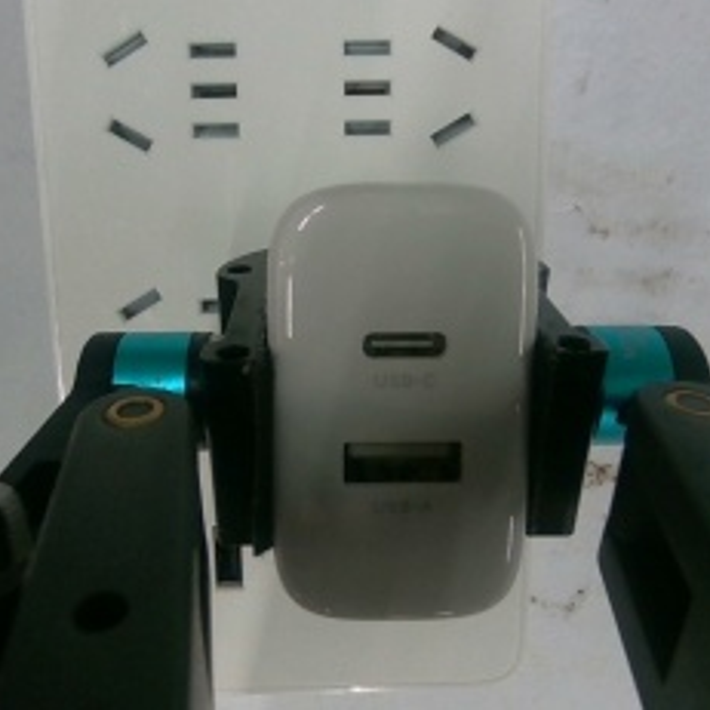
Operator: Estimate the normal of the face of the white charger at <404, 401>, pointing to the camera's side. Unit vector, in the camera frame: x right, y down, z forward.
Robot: x=0.05, y=0.18, z=-0.98
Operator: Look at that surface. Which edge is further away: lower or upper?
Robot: the lower edge
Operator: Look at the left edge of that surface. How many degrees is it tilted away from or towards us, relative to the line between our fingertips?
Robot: 0 deg
